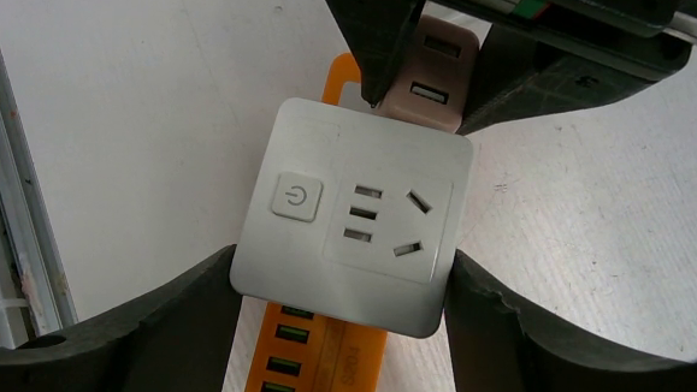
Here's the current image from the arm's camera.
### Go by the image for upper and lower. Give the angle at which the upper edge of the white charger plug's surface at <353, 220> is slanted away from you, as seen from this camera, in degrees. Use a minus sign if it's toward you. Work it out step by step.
Normal (right, down, forward): (0.00, -0.22, -0.98)
Result: 10

